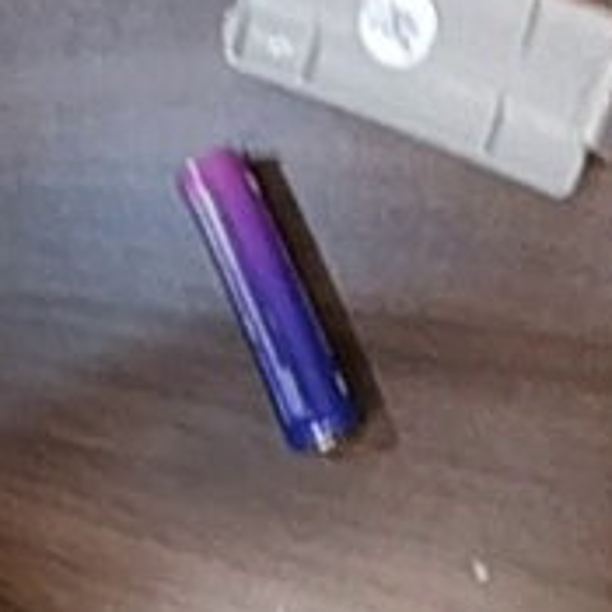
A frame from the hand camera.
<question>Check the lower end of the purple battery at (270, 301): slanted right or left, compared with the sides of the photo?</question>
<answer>right</answer>
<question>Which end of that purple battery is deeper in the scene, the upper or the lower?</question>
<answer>the upper end</answer>
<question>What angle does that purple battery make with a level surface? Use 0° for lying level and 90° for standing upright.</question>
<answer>0°</answer>
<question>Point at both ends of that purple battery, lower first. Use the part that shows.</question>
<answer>(330, 450) and (205, 153)</answer>
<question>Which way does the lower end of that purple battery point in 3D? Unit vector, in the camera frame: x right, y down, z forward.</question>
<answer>(0.38, 0.89, -0.25)</answer>
